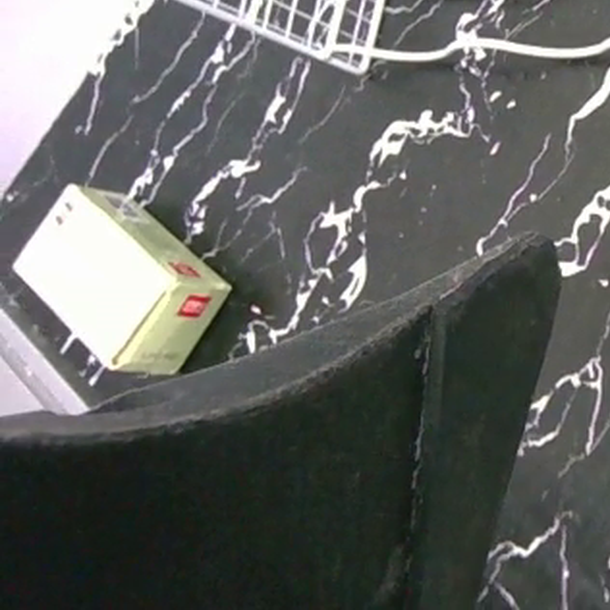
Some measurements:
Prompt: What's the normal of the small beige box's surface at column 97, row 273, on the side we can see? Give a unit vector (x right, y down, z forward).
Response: (-0.70, -0.18, -0.70)

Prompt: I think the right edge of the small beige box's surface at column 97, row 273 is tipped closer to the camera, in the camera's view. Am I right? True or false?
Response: True.

